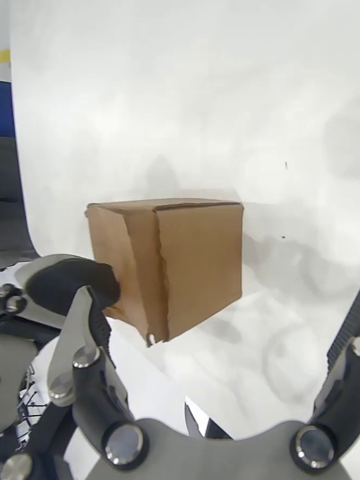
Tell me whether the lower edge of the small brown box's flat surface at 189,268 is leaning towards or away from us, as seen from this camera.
away from us
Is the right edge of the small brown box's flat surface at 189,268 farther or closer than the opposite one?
farther
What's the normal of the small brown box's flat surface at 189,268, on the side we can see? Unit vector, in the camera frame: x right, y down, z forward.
x=0.65, y=0.10, z=-0.75
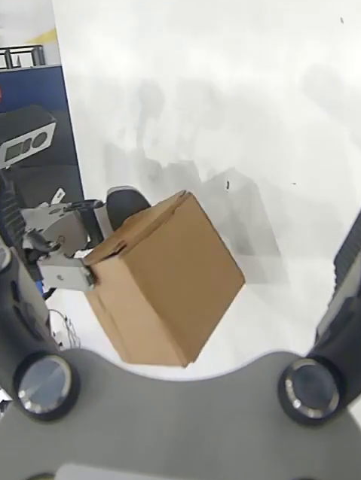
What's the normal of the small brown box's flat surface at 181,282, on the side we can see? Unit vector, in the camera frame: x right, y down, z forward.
x=0.58, y=-0.05, z=-0.81
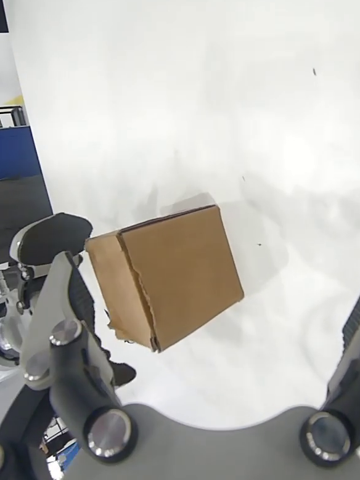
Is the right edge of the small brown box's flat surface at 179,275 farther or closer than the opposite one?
farther
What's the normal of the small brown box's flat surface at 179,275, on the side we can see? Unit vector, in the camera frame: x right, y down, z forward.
x=0.52, y=-0.03, z=-0.86
